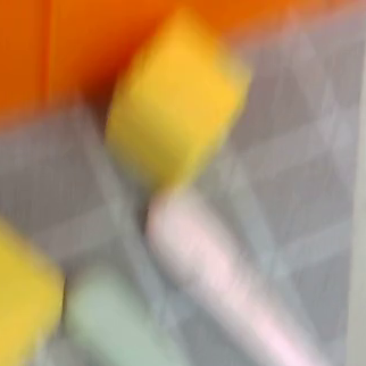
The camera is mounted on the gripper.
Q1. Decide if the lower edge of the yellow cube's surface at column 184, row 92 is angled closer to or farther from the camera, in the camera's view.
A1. Closer to the camera.

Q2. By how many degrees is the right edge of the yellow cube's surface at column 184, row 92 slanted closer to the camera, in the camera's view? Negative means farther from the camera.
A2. -17

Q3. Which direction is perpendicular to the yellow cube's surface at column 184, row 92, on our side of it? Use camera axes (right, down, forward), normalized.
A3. x=0.25, y=-0.35, z=-0.90

